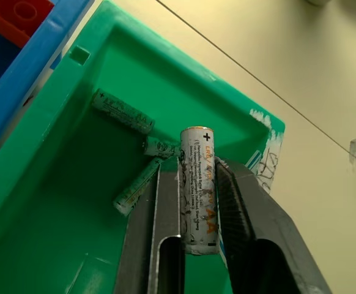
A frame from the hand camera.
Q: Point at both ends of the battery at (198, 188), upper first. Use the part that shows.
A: (197, 126) and (199, 255)
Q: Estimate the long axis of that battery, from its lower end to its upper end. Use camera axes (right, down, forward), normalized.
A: (0.01, -0.93, 0.36)
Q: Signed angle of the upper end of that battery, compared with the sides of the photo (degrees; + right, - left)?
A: -1
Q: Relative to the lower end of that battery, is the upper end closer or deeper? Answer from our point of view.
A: Deeper.
